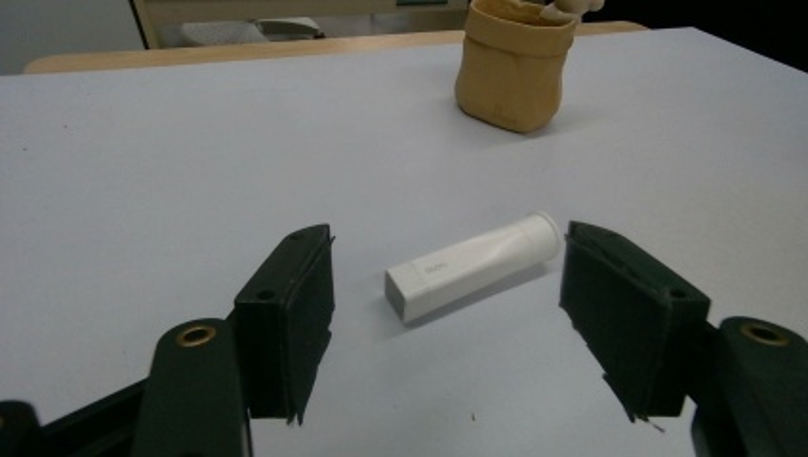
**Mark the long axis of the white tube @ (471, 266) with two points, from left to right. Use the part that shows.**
(388, 300) and (557, 229)

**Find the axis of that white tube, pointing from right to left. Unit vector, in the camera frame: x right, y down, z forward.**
x=-0.88, y=0.31, z=-0.37

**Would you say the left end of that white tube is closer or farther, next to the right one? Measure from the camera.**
Closer.

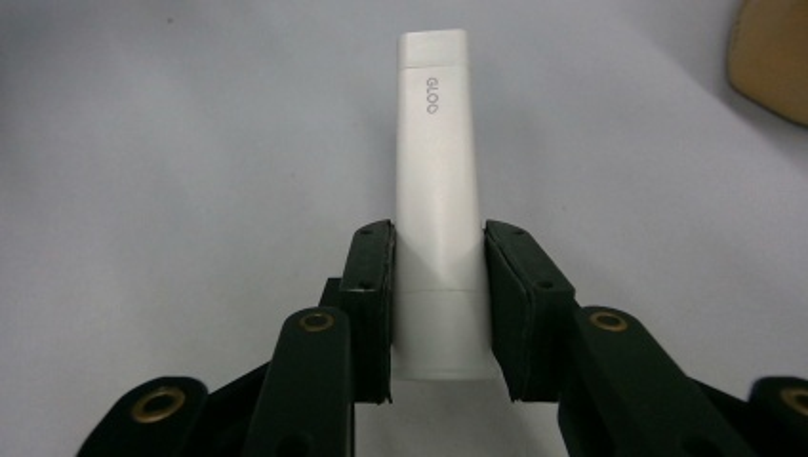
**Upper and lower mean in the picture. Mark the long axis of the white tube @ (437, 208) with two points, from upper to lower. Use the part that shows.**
(431, 31) and (442, 378)

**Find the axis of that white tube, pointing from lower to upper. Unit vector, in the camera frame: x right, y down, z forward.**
x=0.00, y=-0.95, z=0.31

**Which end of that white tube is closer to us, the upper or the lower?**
The lower end.

